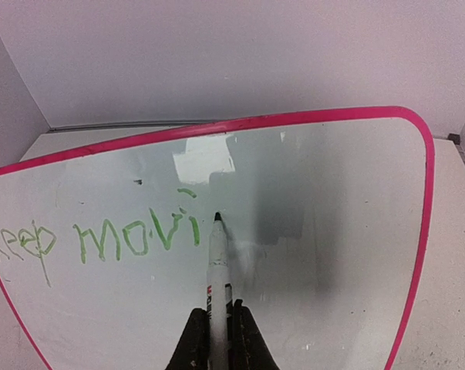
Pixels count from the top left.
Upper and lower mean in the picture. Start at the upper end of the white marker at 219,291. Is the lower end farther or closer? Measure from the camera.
Closer.
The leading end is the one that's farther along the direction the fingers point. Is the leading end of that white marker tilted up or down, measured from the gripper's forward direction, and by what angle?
Down by 6°.
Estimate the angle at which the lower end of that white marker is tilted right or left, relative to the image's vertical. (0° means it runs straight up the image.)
Right by 1°.
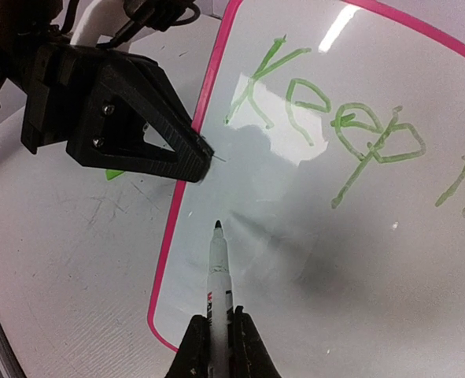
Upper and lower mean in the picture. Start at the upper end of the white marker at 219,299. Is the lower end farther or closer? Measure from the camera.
Closer.
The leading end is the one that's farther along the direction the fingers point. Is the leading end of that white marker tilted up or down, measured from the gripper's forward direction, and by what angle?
Up by 4°.
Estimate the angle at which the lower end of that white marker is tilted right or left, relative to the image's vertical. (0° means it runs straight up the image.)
Right by 1°.
